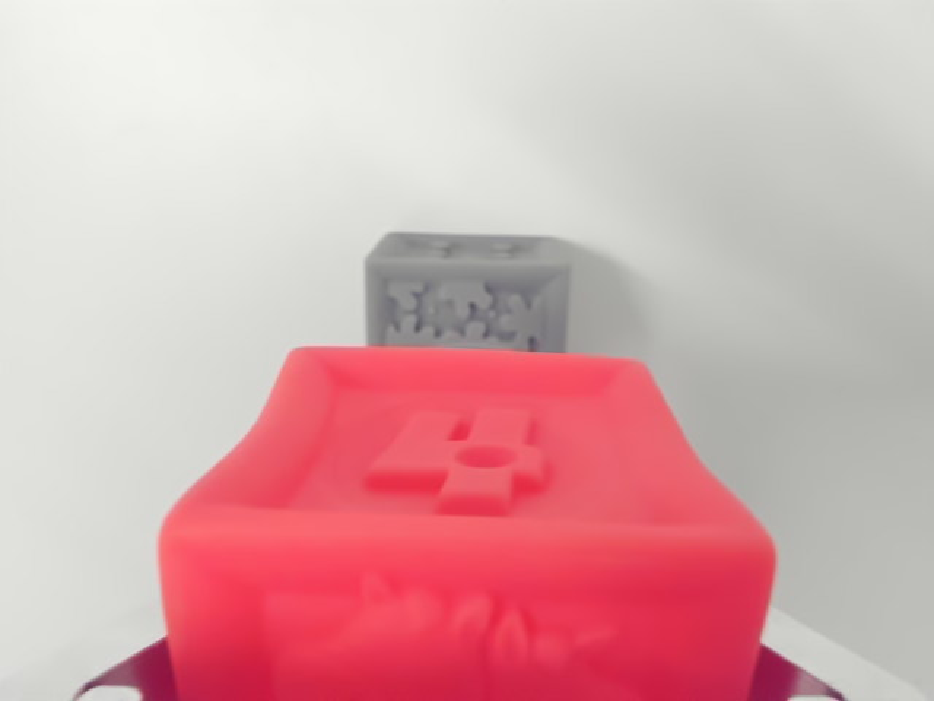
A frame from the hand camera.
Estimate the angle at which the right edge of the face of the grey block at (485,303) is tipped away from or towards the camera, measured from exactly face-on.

Towards by 2 degrees.

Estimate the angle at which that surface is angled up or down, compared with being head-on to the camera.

Down by 11 degrees.

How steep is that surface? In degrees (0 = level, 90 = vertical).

3 degrees.

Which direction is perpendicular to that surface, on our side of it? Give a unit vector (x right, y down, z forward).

[-0.05, 0.25, -0.97]

